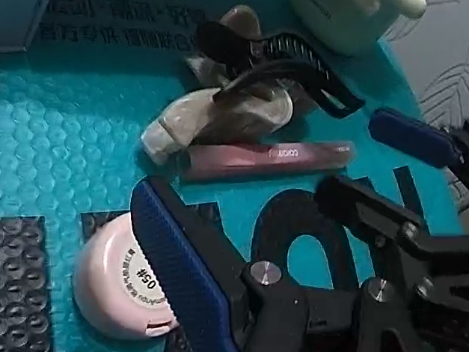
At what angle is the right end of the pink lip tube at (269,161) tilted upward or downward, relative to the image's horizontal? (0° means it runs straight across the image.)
Upward by 4 degrees
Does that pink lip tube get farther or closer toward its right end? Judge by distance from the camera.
Farther
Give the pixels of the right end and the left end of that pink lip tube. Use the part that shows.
(354,153) and (182,165)
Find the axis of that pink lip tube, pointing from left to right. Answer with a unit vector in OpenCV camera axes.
[0.76, -0.02, 0.65]
